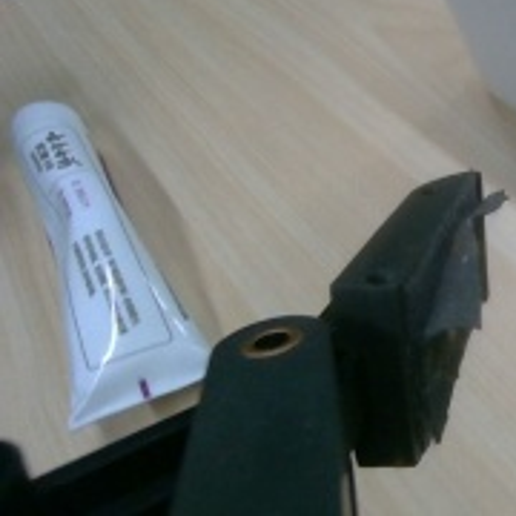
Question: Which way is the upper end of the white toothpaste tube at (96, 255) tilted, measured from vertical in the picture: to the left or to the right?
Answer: To the left

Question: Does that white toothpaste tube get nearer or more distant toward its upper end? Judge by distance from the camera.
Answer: More distant

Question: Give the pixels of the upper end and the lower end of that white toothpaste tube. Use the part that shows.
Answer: (36, 103) and (152, 399)

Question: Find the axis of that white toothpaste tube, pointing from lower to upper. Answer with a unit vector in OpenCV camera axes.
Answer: (-0.35, -0.65, 0.67)

